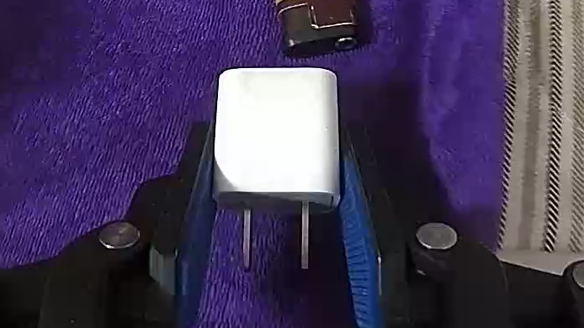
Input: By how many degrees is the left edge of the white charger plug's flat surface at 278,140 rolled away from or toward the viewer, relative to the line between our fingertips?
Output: away by 3 deg
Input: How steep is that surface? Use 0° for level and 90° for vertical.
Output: 2 deg
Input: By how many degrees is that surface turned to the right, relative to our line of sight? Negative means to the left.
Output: -3
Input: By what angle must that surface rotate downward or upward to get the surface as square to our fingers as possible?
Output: turn it down by 45 deg
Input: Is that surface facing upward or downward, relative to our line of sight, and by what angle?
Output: up by 15 deg
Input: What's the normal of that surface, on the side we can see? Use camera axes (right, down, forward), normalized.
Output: (-0.03, -0.22, -0.97)
